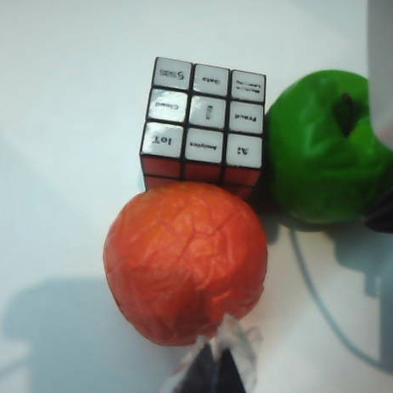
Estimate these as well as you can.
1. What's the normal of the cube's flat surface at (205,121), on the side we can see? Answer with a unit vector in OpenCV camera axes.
x=0.06, y=-0.38, z=-0.92
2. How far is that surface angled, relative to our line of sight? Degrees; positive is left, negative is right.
-6
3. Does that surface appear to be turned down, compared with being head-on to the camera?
No
